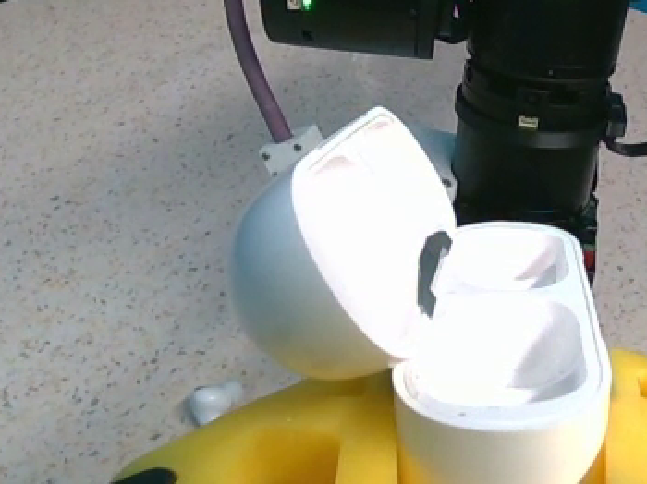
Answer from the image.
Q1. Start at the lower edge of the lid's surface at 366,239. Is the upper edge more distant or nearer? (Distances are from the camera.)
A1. more distant

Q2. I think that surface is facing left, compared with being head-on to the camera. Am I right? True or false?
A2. false

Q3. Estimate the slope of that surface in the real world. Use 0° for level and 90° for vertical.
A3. 52 deg

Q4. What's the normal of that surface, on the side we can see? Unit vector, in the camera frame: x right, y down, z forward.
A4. (0.76, -0.42, -0.49)

